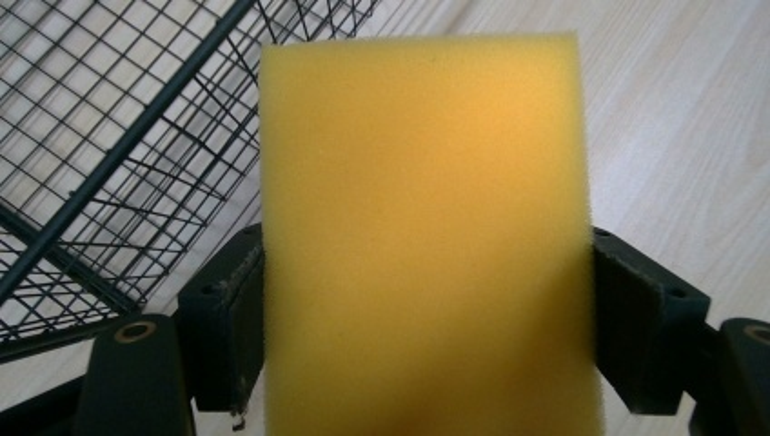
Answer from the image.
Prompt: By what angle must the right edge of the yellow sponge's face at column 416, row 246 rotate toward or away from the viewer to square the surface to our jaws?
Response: turn it away from the viewer by 1 degree

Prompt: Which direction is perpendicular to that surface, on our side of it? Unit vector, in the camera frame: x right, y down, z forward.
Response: x=-0.02, y=-0.02, z=-1.00

